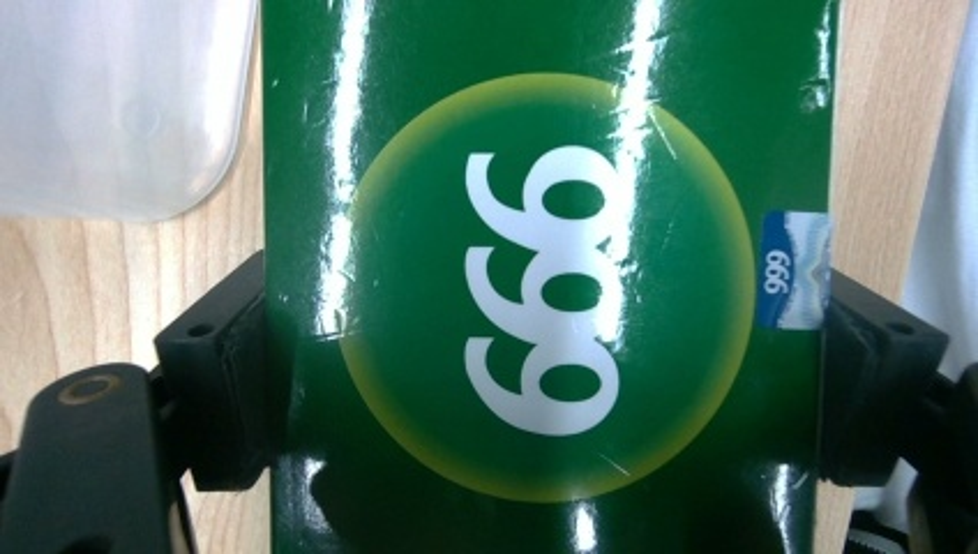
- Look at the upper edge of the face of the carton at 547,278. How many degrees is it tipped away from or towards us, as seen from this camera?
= Towards by 3 deg
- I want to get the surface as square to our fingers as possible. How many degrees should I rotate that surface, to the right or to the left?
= Turn it right by 1 deg
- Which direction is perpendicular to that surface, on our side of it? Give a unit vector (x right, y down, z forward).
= [-0.02, 0.05, -1.00]
